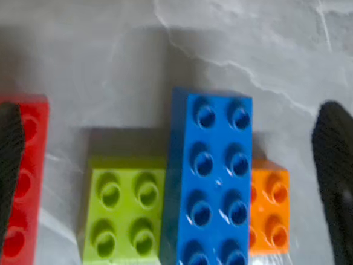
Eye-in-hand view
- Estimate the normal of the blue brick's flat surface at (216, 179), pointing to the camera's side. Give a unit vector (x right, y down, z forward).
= [0.32, 0.22, -0.92]
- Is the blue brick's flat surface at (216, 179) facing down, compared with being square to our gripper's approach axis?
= Nope
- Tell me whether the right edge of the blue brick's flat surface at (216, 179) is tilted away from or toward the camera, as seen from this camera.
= Away
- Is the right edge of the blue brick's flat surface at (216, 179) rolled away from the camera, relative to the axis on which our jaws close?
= Yep
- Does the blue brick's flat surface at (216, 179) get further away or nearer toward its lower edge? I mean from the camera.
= Further away
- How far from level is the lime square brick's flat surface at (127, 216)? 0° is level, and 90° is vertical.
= 3 degrees
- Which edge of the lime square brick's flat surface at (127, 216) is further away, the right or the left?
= Right
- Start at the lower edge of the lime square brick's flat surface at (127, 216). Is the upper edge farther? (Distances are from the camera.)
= Nope
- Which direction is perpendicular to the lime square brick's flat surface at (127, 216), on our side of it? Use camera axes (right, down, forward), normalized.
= [0.32, 0.18, -0.93]
